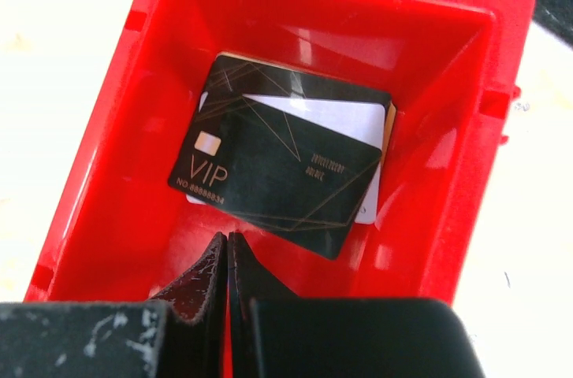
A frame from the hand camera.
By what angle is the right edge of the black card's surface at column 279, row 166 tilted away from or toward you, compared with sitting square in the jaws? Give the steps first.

Normal (right, down, forward): [-0.01, -0.11, -0.99]
Line between the fingertips: [0.99, 0.01, 0.15]
Result: 9 degrees toward

